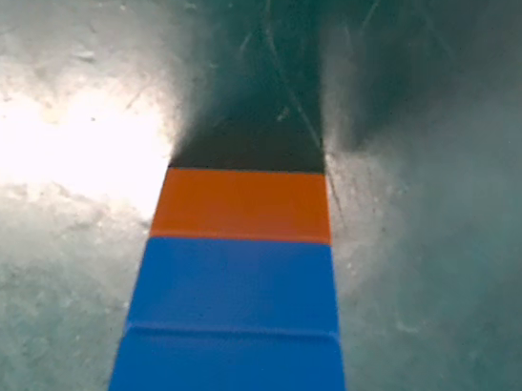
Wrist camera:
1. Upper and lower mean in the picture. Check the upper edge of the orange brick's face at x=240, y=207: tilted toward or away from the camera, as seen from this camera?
Away
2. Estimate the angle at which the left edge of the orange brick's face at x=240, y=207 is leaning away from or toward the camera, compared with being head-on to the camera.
Toward by 3 degrees
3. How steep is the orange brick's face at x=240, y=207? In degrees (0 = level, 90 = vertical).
87 degrees
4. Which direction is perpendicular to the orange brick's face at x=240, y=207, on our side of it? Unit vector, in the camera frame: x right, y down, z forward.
(0.04, -0.86, -0.51)
